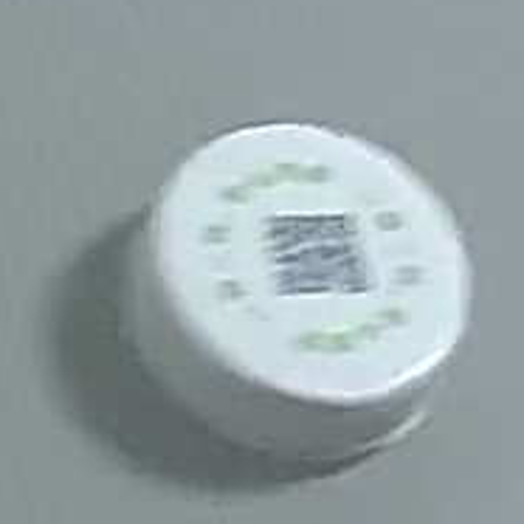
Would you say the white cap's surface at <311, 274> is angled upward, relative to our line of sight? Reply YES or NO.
YES
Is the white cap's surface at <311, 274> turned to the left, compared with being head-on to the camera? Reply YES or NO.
NO
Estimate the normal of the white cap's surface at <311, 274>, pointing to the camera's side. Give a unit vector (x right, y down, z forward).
[0.29, -0.51, -0.81]
